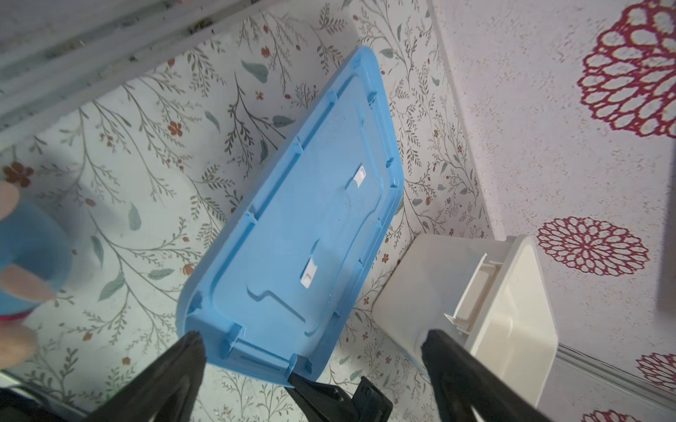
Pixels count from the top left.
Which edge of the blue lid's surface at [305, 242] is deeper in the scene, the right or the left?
right

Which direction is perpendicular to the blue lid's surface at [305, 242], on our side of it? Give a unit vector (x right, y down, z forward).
[0.80, 0.23, -0.56]

